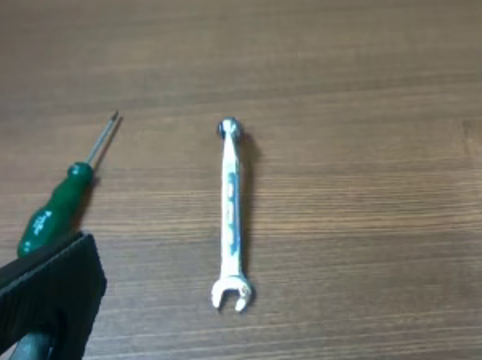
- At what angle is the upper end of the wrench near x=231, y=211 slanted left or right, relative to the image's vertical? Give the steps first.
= Ends: upper x=231, y=117; lower x=231, y=312
Result: 0 degrees
